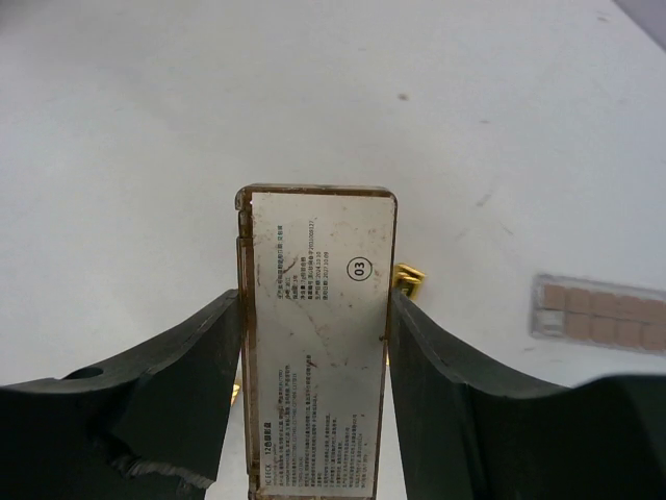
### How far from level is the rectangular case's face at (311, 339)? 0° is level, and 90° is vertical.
23 deg

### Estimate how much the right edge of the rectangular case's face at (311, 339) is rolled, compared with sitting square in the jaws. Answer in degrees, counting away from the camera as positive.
2

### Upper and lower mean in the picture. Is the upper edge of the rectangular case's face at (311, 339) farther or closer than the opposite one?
closer

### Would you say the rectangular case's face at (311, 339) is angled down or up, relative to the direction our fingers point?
up

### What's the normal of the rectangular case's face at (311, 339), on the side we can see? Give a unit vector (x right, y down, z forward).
[0.03, 0.22, -0.97]

